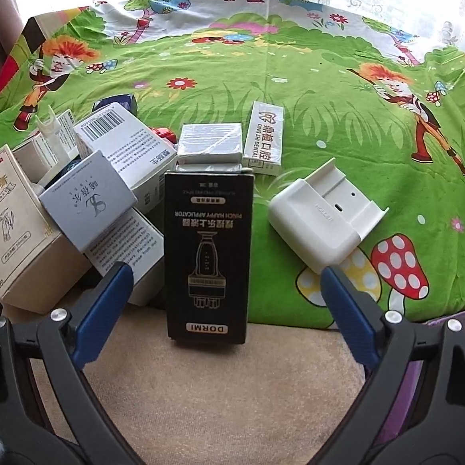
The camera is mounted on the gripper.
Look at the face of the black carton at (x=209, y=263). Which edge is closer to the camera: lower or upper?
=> The upper edge
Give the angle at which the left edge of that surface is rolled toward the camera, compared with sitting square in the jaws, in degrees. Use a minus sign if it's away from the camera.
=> -2
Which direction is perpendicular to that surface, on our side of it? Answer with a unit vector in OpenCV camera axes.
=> x=-0.02, y=0.17, z=-0.98
